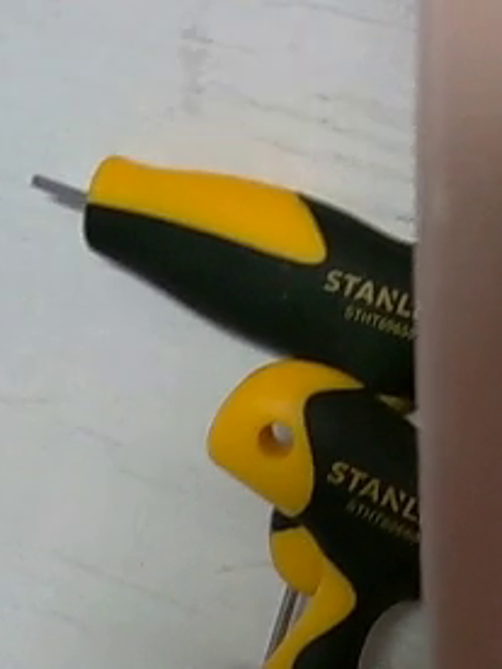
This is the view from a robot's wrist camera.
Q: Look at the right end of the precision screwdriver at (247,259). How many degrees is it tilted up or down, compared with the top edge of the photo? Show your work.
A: Ends: right (441,344); left (36,167)
Result: Down by 24°
